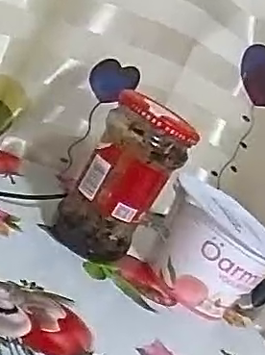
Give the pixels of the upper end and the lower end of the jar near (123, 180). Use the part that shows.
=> (168, 109) and (77, 253)
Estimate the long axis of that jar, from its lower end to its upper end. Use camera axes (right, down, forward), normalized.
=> (0.52, -0.81, -0.25)
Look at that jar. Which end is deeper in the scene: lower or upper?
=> lower
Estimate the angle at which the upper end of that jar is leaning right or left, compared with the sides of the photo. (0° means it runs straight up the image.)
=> 32 degrees right
